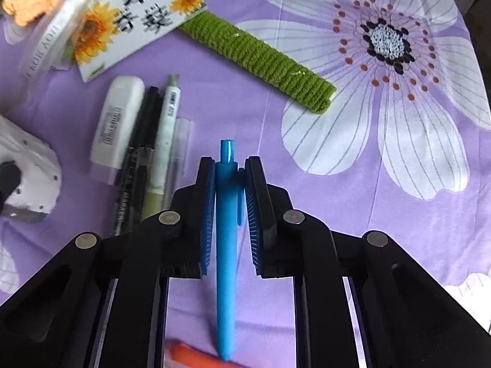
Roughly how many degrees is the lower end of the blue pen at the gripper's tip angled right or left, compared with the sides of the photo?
Left by 1 degree.
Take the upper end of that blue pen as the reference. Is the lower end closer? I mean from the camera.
No.
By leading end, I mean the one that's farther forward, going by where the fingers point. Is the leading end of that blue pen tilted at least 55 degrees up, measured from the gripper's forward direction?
Yes.
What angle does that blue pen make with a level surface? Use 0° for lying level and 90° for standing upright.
17 degrees.
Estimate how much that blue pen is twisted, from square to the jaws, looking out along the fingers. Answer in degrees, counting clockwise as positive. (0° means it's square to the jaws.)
1
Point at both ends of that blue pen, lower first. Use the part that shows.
(224, 359) and (229, 139)
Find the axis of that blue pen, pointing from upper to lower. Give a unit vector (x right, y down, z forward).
(-0.02, 0.99, 0.15)
